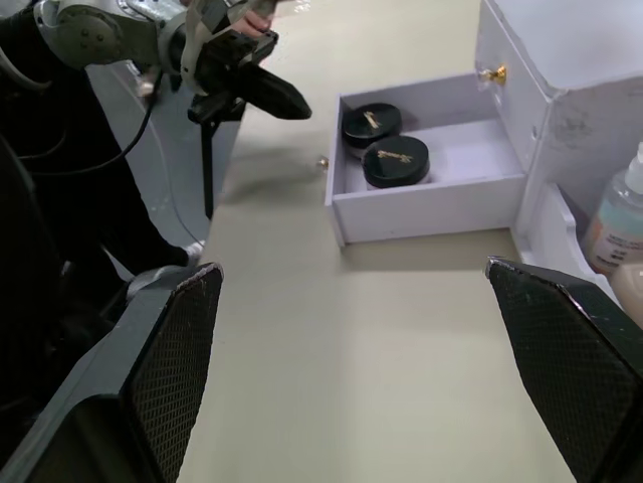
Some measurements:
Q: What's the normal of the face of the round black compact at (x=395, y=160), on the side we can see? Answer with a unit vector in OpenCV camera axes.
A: x=-0.29, y=-0.57, z=-0.77
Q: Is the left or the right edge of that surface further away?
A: The left edge
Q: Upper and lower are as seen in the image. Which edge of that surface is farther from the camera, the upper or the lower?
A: The upper edge
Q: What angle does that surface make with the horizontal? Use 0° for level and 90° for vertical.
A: 8 degrees
